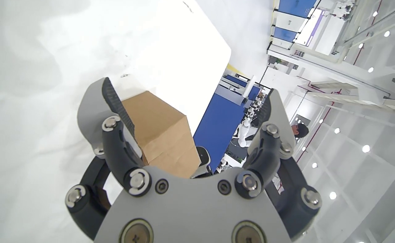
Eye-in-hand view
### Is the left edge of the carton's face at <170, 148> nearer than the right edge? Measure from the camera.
yes

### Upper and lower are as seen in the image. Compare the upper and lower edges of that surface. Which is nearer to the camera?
upper

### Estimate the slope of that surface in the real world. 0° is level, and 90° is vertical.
30°

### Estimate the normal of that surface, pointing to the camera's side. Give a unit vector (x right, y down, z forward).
[0.80, 0.10, -0.59]

